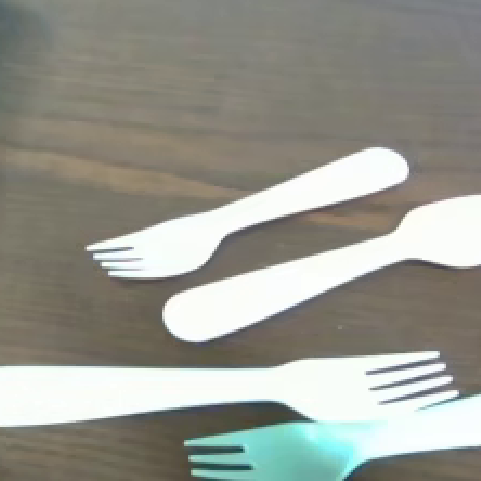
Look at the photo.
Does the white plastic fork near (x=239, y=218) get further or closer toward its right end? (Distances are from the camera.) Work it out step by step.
Ends: right (x=403, y=151); left (x=97, y=277)
Axis, left to right (right, down, forward): [0.74, -0.32, 0.59]
Result: Further
